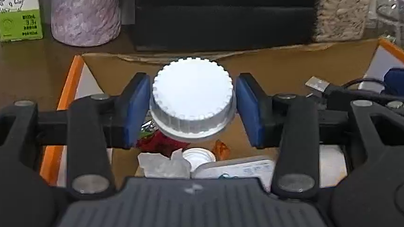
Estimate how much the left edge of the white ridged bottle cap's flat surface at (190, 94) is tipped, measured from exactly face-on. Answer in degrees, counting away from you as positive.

3

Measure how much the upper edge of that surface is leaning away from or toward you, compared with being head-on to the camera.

35° away from me

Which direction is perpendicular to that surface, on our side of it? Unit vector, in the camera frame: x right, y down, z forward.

x=-0.03, y=-0.53, z=-0.85

